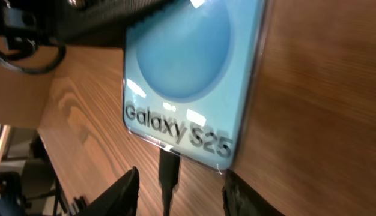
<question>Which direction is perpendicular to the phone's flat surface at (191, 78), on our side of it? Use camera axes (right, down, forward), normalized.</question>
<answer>(-0.55, 0.16, -0.82)</answer>
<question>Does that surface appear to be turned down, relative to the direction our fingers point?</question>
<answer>No</answer>
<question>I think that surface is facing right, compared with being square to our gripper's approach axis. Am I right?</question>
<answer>No</answer>
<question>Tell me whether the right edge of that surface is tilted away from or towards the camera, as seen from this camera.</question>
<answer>Towards the camera</answer>
